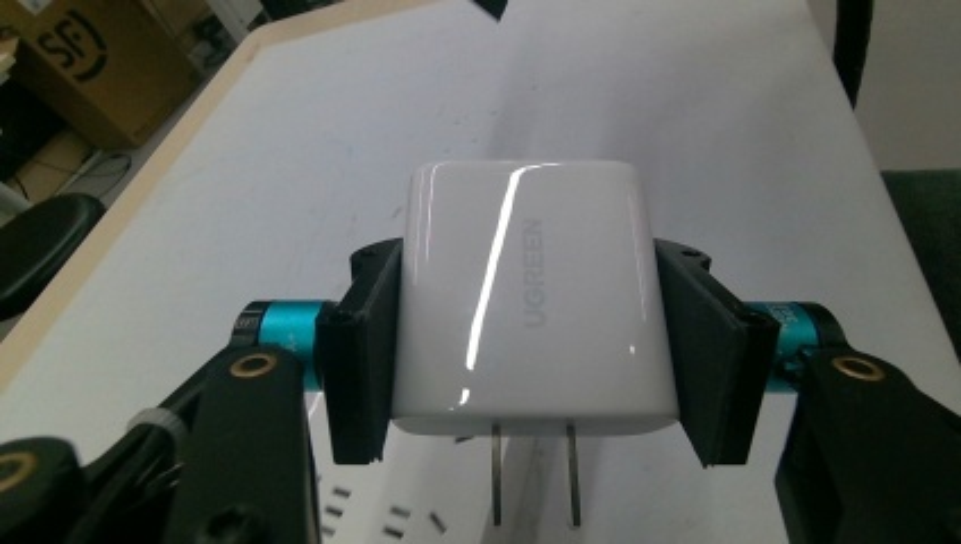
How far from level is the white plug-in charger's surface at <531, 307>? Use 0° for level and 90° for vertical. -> 22°
